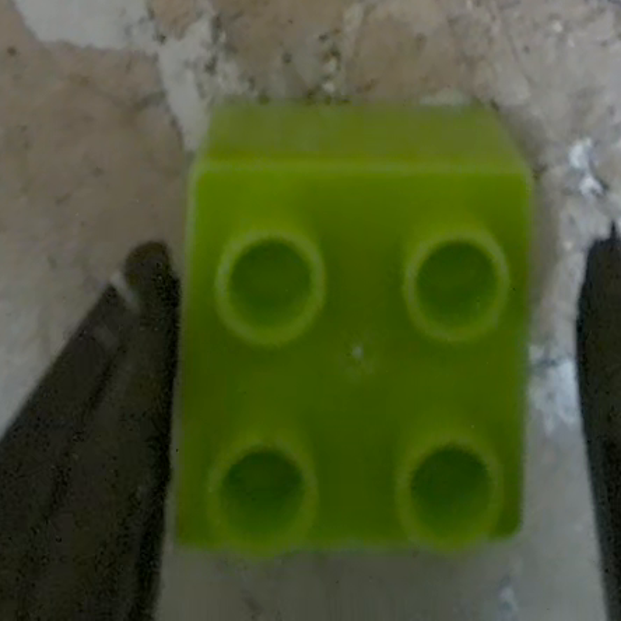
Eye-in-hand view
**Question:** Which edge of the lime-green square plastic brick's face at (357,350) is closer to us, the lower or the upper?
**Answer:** The upper edge.

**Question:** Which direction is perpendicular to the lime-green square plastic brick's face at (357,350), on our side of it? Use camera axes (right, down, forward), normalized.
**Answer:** x=-0.02, y=0.39, z=-0.92

